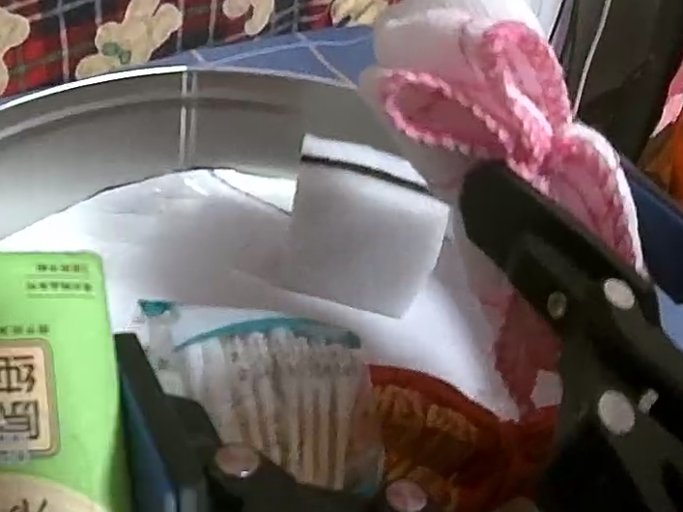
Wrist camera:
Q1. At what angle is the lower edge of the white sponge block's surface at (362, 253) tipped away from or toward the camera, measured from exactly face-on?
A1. 42° away from the camera

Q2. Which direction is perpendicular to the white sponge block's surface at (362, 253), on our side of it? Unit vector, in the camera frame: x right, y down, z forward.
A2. (-0.06, 0.67, -0.74)

